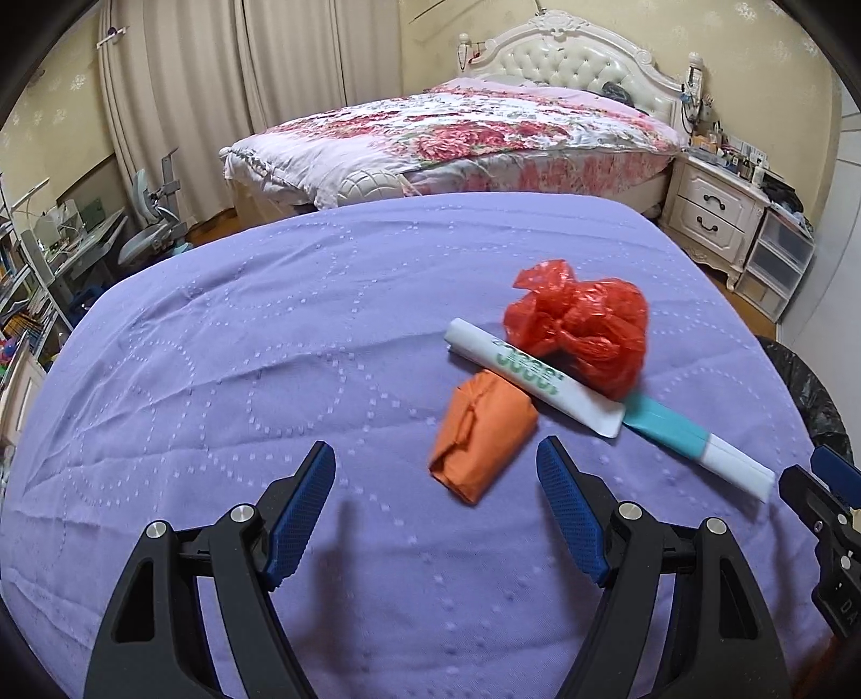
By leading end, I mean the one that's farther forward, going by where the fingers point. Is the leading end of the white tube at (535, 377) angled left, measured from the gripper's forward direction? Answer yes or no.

yes

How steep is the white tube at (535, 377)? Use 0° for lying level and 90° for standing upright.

4°

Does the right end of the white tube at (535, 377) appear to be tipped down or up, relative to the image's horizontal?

down

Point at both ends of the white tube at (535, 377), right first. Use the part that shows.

(621, 426) and (447, 329)

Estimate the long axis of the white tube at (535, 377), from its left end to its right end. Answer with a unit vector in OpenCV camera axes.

(0.80, 0.46, -0.40)

